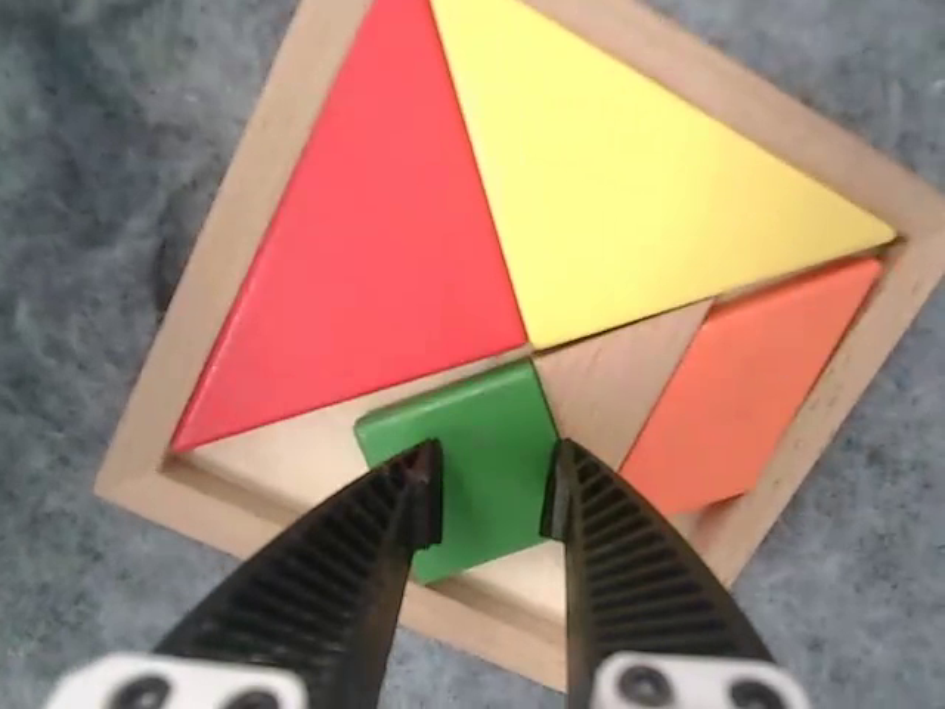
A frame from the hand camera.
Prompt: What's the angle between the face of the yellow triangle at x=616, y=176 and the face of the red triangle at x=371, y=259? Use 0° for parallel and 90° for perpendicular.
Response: 1 deg

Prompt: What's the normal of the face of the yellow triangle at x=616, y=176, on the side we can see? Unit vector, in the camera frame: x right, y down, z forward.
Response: (0.01, 0.24, -0.97)

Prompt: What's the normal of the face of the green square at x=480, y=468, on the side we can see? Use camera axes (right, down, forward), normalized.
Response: (0.00, 0.26, -0.97)

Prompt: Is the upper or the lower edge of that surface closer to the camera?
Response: The upper edge

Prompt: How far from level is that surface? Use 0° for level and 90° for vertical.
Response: 2 deg

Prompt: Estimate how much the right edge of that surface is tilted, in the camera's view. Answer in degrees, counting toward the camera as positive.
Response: 0

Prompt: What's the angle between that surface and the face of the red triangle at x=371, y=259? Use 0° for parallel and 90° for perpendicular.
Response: 2 deg

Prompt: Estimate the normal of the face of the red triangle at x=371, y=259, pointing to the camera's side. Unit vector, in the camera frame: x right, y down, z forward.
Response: (0.01, 0.23, -0.97)

